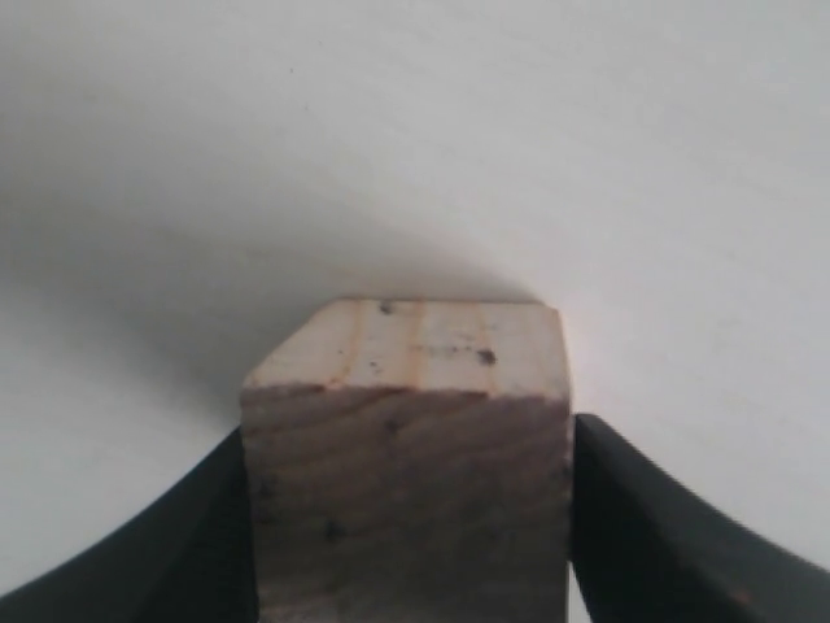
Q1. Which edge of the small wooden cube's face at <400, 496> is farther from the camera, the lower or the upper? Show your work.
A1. Normal (right, down, forward): x=-0.09, y=0.22, z=-0.97
Result: Lower.

